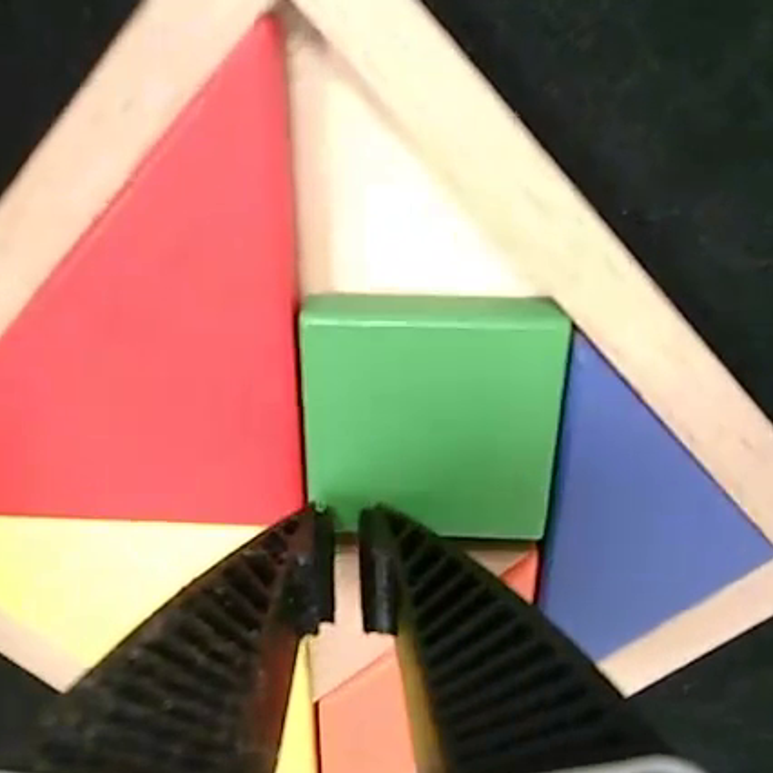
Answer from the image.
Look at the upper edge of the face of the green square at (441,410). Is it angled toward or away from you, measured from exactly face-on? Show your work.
Normal (right, down, forward): x=-0.03, y=0.43, z=-0.90
Result: Toward me.

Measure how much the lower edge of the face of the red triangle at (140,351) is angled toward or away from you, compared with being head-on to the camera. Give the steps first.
Normal (right, down, forward): x=-0.02, y=0.46, z=-0.89
Result: Away from me by 26 deg.

